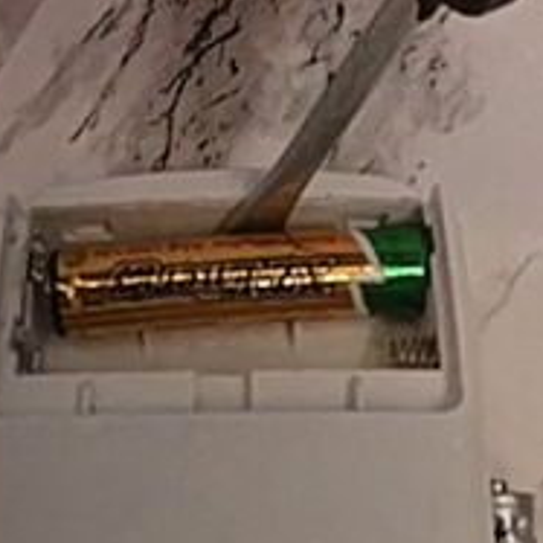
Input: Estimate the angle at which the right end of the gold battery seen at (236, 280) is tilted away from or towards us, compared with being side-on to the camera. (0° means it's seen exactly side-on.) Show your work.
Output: Ends: right (432, 274); left (39, 295)
Axis, left to right (right, down, forward): (1.00, -0.05, 0.05)
Result: 1 degree away from us
